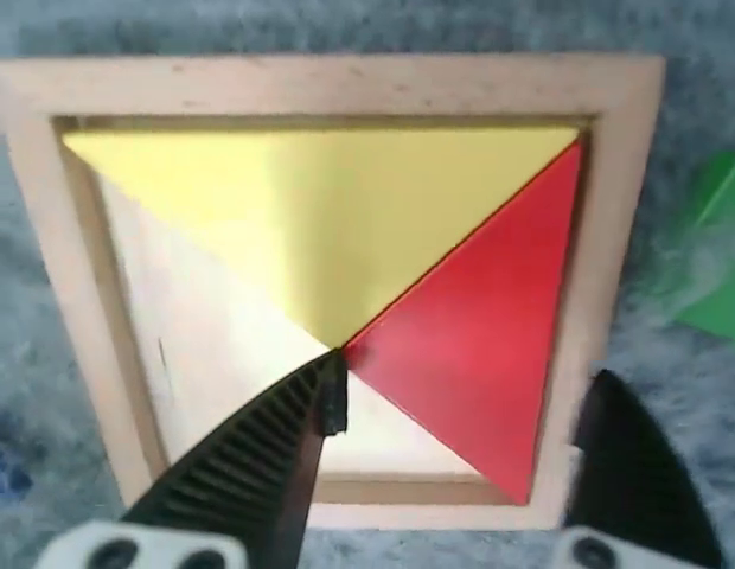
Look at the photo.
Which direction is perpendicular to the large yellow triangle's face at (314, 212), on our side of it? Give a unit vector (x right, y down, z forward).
(-0.08, 0.47, -0.88)
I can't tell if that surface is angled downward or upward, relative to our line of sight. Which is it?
down
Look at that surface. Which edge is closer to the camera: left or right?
right
